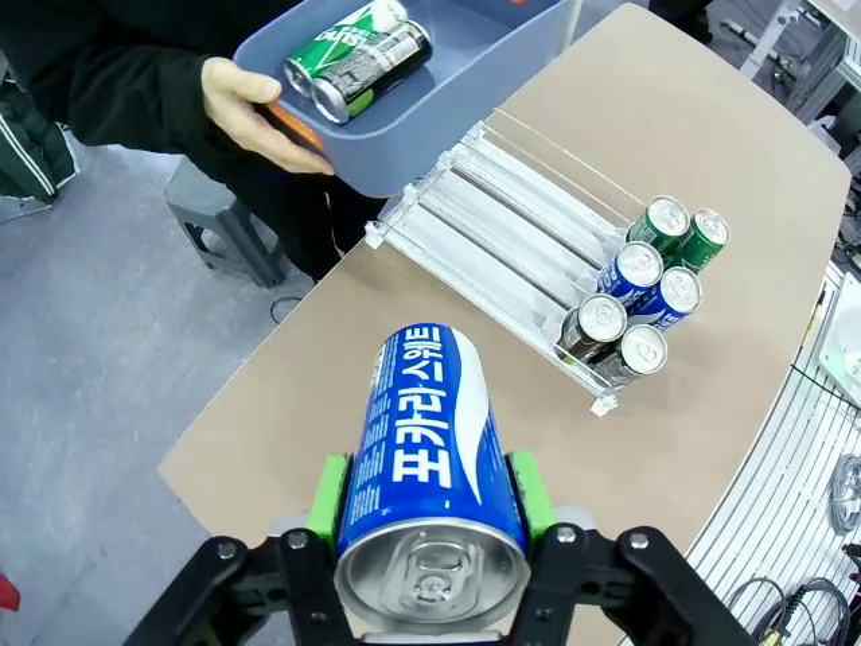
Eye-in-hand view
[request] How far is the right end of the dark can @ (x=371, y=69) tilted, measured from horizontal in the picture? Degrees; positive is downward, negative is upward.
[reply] -36
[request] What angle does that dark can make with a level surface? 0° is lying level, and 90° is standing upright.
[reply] 1°
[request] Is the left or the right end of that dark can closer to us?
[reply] left
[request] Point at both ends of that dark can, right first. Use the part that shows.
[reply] (x=426, y=32) and (x=318, y=109)
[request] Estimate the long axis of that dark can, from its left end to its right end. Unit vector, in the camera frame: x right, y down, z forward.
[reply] (0.69, -0.70, 0.17)
